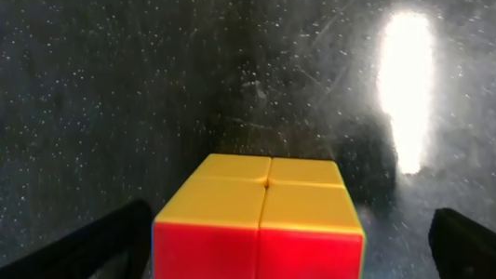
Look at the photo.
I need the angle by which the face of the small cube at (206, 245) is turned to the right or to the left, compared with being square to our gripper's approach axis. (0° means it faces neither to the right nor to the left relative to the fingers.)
0 degrees.

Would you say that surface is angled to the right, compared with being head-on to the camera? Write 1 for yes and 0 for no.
0

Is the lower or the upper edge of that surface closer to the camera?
Upper.

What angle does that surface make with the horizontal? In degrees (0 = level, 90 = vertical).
1 degree.

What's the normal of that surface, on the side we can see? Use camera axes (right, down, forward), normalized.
(-0.16, 0.19, -0.97)

